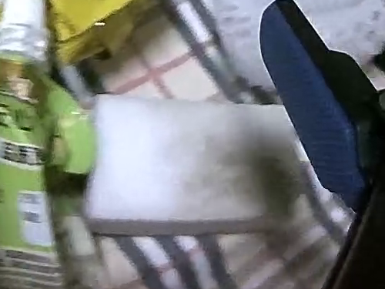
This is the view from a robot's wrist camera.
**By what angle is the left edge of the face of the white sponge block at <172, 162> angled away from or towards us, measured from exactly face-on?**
towards by 16°

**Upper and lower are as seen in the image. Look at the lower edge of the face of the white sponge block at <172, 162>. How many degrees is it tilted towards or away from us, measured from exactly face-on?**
towards by 16°

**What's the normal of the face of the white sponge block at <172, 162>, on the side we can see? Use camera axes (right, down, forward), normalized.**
x=0.30, y=-0.30, z=-0.91

